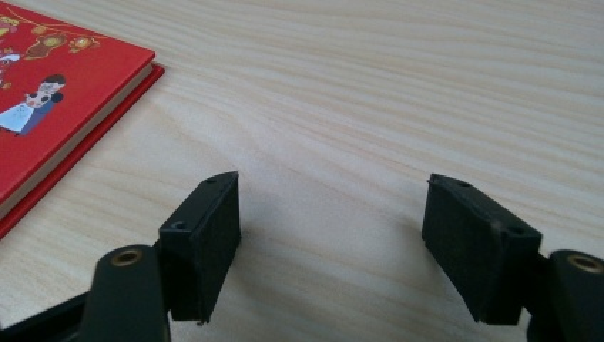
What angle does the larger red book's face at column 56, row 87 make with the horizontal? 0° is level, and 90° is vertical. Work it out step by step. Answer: Normal (right, down, forward): x=0.01, y=-0.51, z=-0.86
Up: x=0.01, y=-0.51, z=-0.86
Result: 1°
